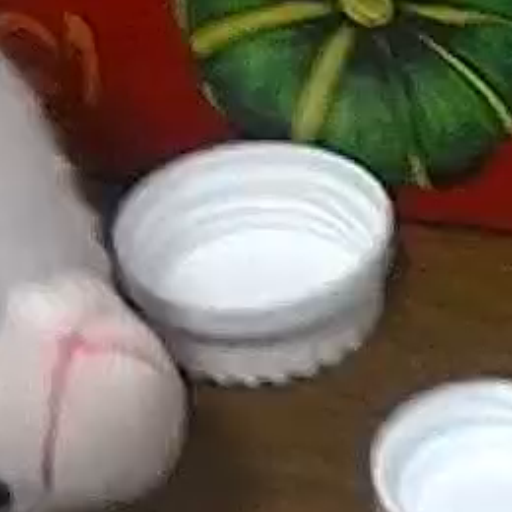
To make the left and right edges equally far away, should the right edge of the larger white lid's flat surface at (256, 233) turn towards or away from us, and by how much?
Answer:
Turn it 12° away from us.
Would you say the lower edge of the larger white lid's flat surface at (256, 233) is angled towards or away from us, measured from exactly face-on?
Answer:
Towards us.
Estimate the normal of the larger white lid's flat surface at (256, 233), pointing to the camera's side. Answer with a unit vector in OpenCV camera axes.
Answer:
x=-0.13, y=-0.74, z=-0.66
